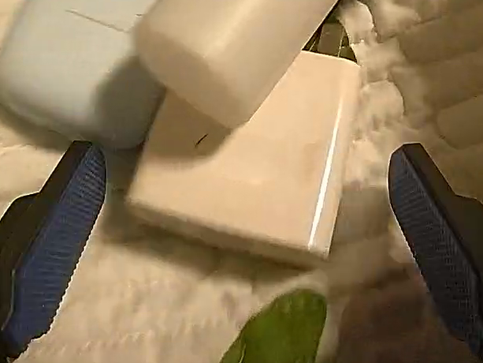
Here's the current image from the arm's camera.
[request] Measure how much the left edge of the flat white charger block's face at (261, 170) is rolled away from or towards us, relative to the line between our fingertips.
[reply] away from us by 7°
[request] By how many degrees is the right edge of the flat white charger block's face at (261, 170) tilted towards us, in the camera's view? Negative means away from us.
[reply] 4
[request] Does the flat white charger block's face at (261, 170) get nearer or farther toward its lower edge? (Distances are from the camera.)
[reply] nearer
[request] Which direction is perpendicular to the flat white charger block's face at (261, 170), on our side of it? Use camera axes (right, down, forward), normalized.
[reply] x=-0.11, y=-0.25, z=-0.96
